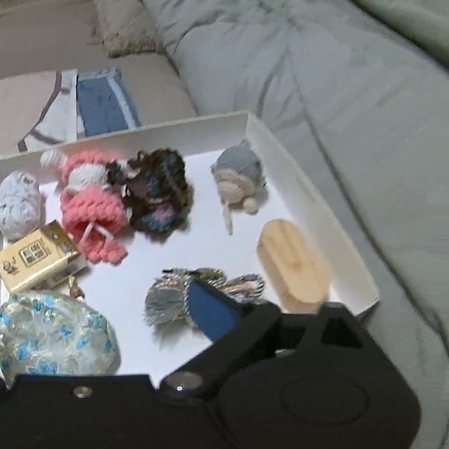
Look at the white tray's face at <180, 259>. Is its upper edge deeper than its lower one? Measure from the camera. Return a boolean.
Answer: true
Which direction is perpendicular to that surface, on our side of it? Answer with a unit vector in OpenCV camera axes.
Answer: x=0.14, y=-0.63, z=-0.76
